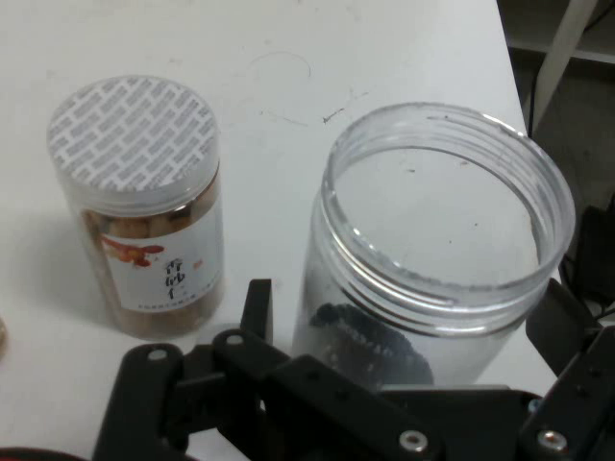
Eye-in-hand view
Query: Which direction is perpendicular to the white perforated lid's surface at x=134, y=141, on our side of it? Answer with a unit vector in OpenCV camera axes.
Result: [0.09, -0.59, -0.80]
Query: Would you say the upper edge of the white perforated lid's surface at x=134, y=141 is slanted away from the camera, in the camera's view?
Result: yes
